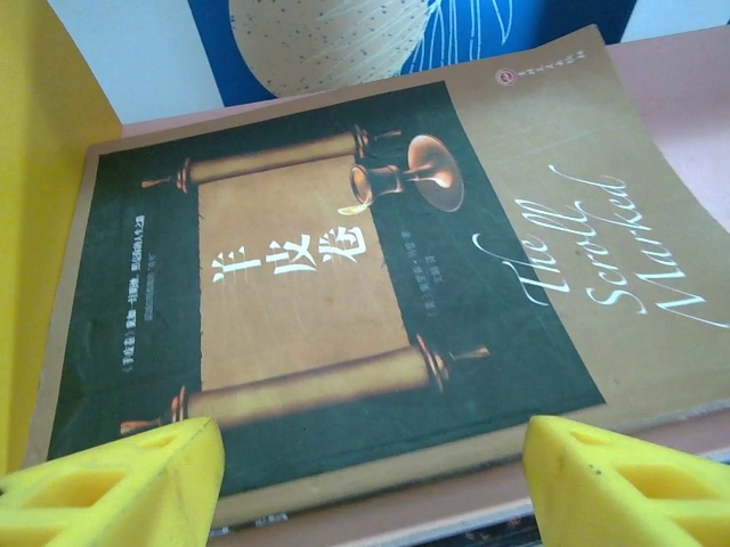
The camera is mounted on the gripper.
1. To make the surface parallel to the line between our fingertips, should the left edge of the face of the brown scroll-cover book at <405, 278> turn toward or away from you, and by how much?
Turn it 2° toward me.
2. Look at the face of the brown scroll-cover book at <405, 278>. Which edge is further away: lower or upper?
The upper edge.
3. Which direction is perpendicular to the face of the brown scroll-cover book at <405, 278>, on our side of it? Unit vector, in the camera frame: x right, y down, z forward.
(-0.05, -0.55, -0.83)
